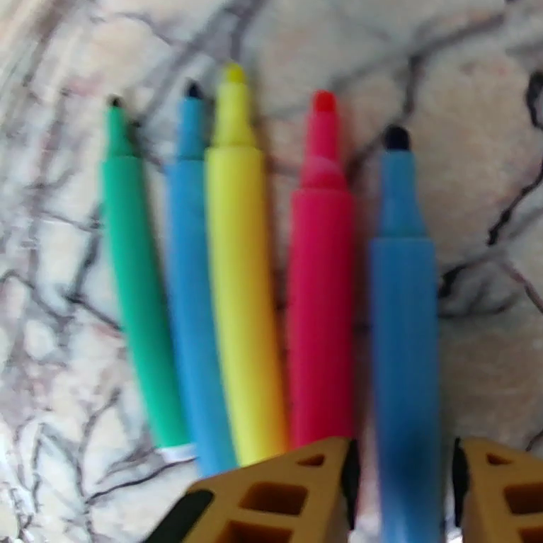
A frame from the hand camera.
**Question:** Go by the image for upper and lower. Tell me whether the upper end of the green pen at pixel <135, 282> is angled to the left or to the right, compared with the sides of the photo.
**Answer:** Left

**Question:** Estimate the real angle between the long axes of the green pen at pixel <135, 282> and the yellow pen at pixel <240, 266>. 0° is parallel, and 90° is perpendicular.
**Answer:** 10 degrees

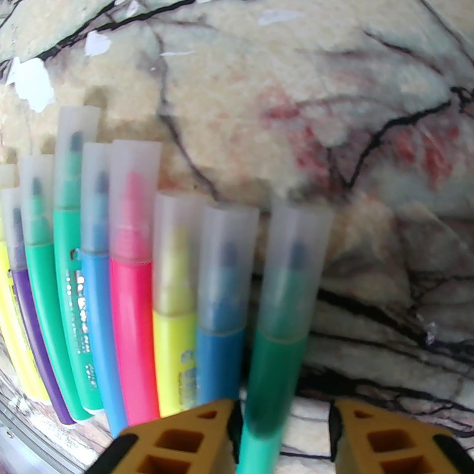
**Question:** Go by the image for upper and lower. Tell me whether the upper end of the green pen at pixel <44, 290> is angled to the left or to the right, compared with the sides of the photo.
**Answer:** Left

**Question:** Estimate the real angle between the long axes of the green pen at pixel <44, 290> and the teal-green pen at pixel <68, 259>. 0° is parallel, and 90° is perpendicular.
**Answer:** 4 degrees

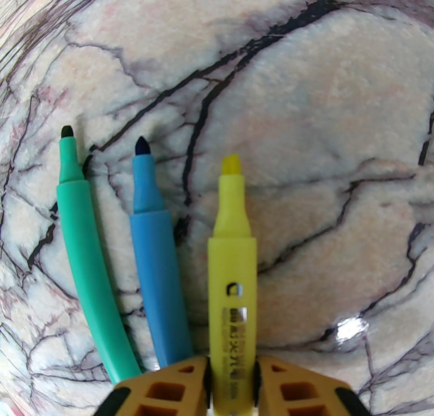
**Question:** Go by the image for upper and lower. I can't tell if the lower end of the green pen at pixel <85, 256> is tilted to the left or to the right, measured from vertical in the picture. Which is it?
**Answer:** Right

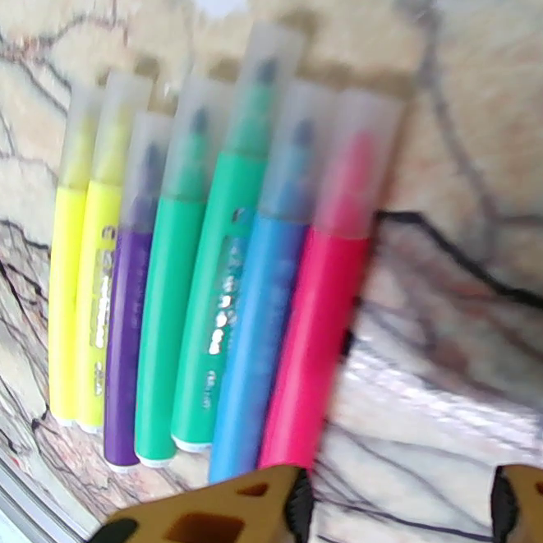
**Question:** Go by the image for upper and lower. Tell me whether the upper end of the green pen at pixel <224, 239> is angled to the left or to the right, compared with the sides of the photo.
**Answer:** Right

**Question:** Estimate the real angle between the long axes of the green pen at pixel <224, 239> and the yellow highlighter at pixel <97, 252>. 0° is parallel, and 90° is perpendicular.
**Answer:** 2 degrees

